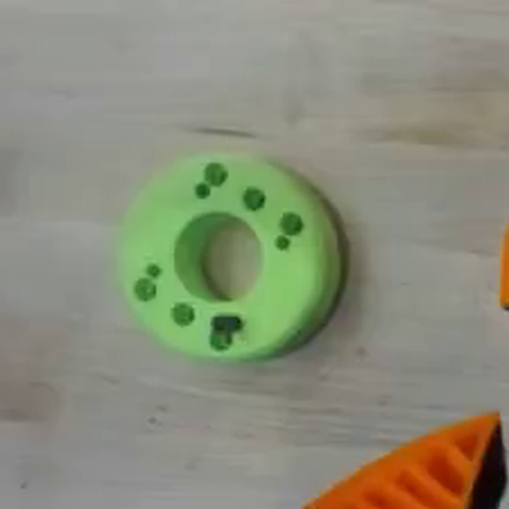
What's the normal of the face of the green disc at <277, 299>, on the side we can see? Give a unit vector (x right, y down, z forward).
x=-0.48, y=-0.12, z=-0.87
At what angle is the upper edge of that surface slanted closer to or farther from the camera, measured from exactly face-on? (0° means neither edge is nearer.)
5 degrees farther
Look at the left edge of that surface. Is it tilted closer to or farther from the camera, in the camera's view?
farther
